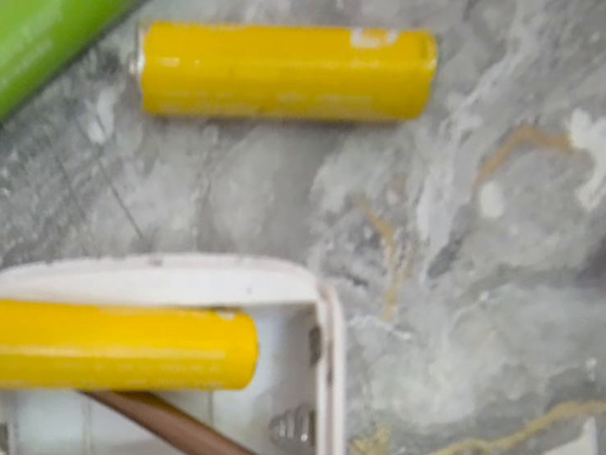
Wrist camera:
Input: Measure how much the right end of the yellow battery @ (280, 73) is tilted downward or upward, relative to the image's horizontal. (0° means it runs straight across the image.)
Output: down by 2 degrees
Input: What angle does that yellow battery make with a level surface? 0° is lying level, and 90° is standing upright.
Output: 2 degrees
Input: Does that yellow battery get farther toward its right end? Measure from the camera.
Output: yes
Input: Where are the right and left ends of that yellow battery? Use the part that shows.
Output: (433, 78) and (136, 69)
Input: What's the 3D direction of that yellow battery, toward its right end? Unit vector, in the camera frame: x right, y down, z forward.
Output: [0.98, 0.07, 0.21]
